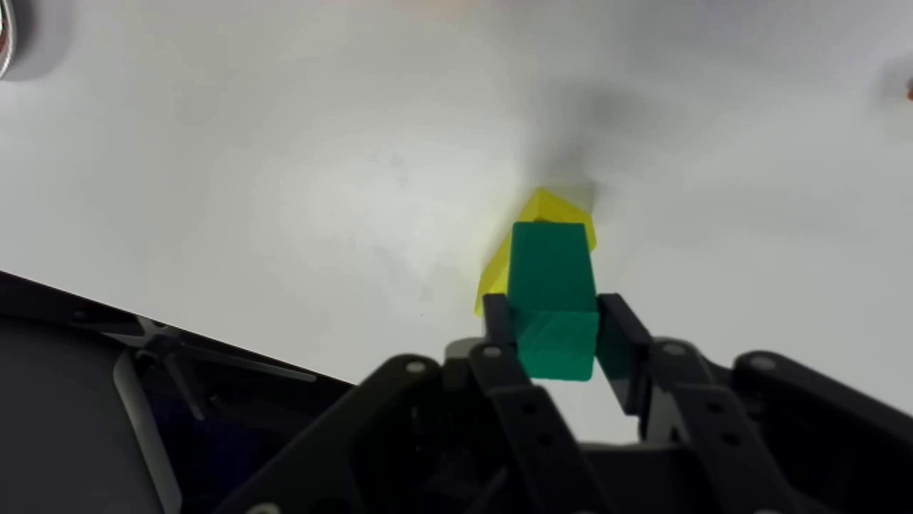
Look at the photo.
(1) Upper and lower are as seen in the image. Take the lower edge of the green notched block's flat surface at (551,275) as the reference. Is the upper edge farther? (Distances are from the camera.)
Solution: yep
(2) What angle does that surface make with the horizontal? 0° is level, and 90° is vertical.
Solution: 88°
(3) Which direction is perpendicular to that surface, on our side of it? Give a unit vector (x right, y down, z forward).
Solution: [-0.06, -0.84, -0.54]
